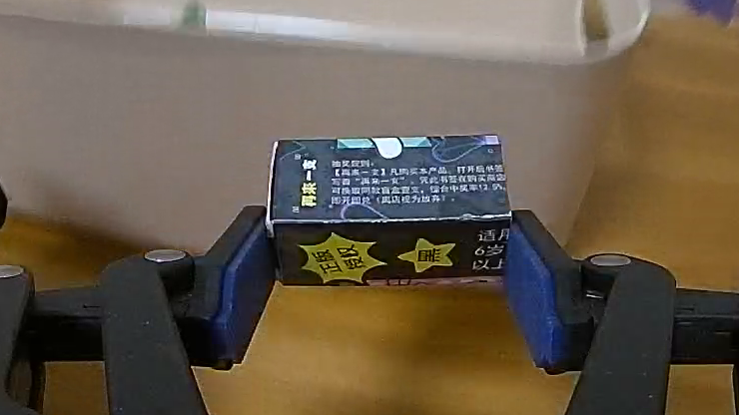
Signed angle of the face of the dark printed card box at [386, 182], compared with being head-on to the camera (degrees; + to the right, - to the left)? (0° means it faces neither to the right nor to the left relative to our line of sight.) -1
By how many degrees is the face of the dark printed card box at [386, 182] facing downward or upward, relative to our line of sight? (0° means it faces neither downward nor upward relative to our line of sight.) Up by 42°
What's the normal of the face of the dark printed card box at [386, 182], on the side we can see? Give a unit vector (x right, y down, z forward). (-0.03, -0.65, -0.76)
